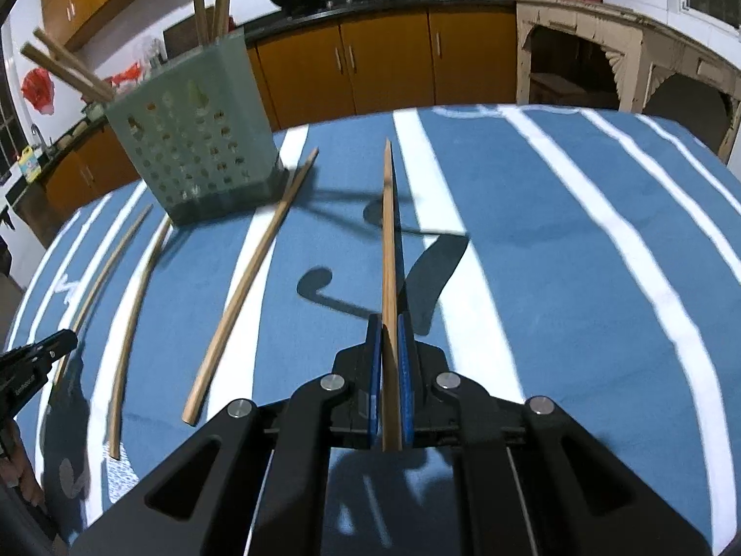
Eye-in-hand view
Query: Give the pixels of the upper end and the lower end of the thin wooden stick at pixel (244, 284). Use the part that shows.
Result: (318, 149) and (190, 424)
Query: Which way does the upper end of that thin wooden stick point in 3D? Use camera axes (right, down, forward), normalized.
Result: (0.17, -0.79, 0.58)
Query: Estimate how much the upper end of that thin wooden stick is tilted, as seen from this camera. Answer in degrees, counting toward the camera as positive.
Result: -35
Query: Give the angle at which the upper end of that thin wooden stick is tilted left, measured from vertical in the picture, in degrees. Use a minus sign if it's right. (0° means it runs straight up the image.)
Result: -25
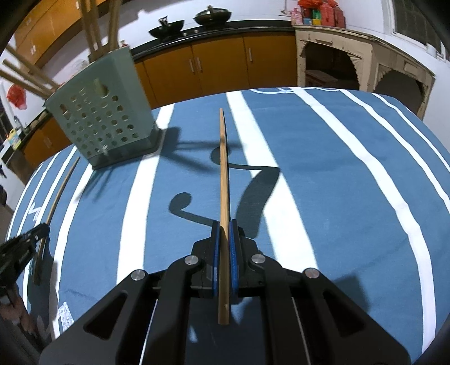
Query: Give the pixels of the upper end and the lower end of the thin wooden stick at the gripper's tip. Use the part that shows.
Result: (223, 108) and (225, 324)
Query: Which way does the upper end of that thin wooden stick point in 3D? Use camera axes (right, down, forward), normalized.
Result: (-0.01, -0.76, 0.65)
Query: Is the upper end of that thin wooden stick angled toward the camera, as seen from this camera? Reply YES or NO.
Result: NO
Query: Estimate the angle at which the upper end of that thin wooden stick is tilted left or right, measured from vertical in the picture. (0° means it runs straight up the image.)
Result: Left by 1°.
